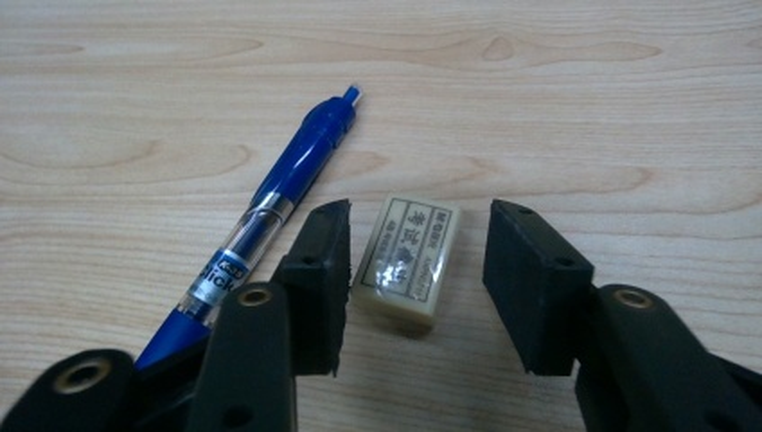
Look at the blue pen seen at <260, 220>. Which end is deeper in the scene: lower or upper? The upper end.
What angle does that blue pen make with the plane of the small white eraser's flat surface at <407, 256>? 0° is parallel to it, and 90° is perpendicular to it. 2°.
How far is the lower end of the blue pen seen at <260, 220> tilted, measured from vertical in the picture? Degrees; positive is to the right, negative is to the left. -35
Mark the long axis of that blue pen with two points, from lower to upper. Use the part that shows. <151, 375> and <355, 86>
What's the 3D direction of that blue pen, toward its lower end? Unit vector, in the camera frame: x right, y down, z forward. [-0.44, 0.79, -0.42]
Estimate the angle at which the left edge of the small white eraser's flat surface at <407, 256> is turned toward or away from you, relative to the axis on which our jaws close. 7° away from me.
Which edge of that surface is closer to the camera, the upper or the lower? The lower edge.
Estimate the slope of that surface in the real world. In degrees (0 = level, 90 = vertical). 1°.
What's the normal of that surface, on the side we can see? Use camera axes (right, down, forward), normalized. [-0.11, -0.48, -0.87]
